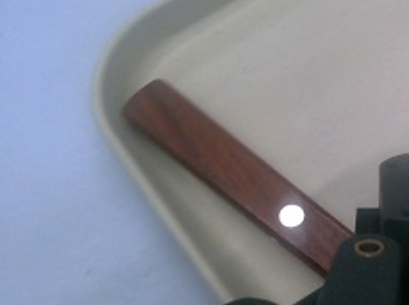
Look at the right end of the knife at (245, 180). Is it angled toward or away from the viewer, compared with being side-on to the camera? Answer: Toward the viewer.
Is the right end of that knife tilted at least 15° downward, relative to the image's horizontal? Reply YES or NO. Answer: YES
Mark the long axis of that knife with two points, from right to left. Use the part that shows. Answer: (340, 256) and (135, 92)
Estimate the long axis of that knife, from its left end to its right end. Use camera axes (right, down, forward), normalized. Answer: x=0.66, y=0.57, z=-0.49
